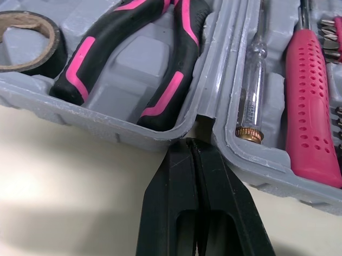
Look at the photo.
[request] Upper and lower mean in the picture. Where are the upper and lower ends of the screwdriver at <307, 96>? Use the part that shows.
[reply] <299, 0> and <315, 186>
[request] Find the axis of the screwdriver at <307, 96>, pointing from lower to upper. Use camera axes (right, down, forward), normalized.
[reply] [0.26, -0.82, 0.51]
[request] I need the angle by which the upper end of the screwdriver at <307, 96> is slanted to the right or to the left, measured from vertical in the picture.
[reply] 5° left
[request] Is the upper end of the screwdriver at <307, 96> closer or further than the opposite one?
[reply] further
